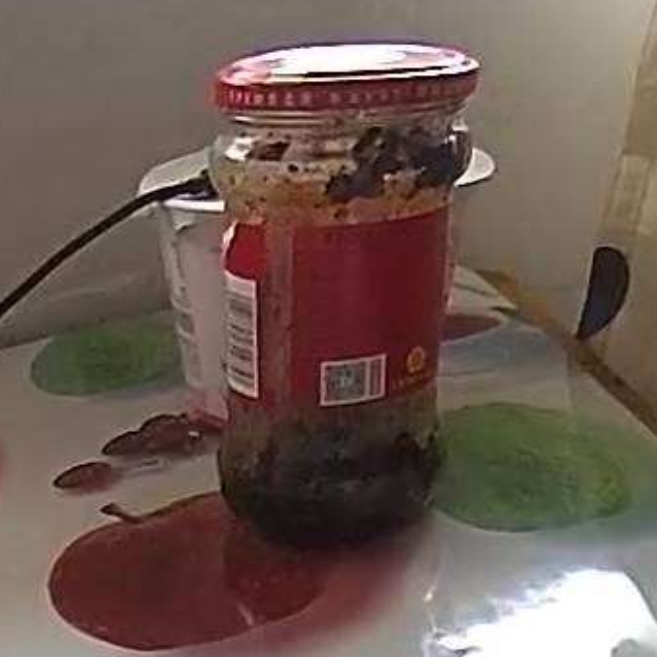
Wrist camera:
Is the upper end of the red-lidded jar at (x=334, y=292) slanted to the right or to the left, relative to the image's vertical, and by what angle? 2° to the right
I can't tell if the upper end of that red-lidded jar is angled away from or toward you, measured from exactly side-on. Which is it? Toward me
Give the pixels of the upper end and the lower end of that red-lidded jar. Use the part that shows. (x=351, y=44) and (x=331, y=545)
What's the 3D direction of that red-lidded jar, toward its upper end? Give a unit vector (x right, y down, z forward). x=-0.02, y=-0.94, z=-0.33
